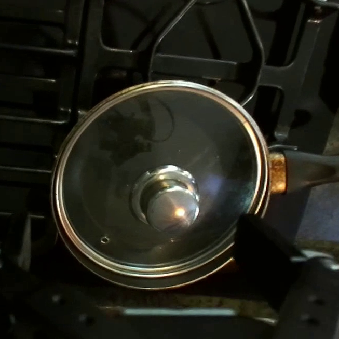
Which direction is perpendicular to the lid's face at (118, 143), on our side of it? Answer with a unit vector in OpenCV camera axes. x=0.21, y=0.35, z=-0.91
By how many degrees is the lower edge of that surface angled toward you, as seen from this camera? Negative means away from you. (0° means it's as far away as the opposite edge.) -17
